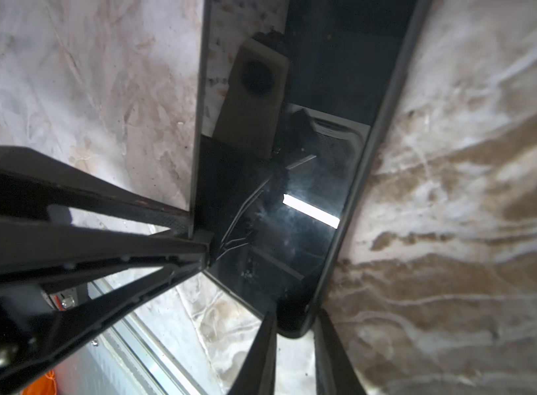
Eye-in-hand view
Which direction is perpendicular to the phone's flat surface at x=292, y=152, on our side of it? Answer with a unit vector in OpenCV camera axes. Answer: x=-0.60, y=0.18, z=-0.78
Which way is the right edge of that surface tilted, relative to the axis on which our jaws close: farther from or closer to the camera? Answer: Closer
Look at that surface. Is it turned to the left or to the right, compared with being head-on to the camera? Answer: Left
